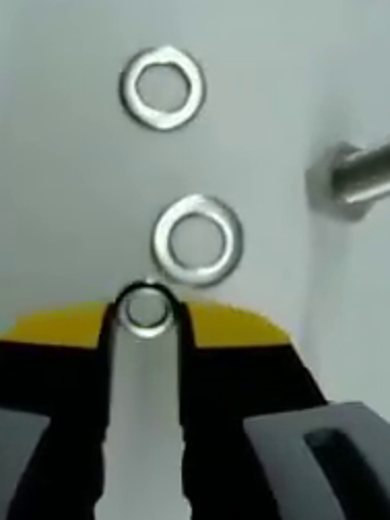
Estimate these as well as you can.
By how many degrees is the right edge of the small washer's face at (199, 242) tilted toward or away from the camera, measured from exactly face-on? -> Away by 10°
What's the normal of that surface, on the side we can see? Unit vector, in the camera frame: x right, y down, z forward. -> [0.16, 0.02, -0.99]
